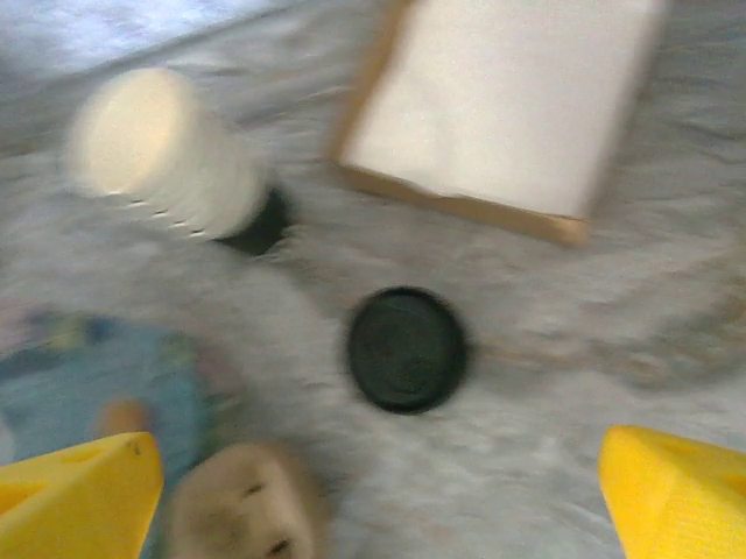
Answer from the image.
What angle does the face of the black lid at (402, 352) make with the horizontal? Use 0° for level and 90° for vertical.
6 degrees

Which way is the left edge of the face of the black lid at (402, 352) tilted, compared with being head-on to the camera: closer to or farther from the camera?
farther

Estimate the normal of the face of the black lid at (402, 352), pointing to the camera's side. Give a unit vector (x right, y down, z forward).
(-0.27, -0.18, -0.95)

